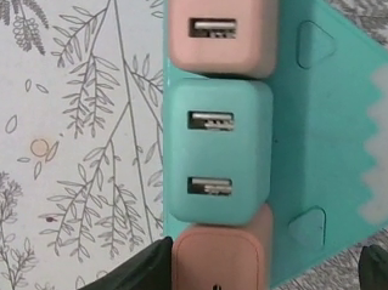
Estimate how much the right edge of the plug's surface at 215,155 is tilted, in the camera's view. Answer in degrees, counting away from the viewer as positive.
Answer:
-6
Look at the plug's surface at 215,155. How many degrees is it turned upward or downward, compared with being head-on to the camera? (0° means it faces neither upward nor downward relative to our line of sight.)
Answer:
Down by 8°.
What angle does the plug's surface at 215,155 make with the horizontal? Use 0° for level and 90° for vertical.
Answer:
5°.
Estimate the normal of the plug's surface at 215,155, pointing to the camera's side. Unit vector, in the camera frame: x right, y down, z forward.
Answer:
(-0.15, 0.11, -0.98)
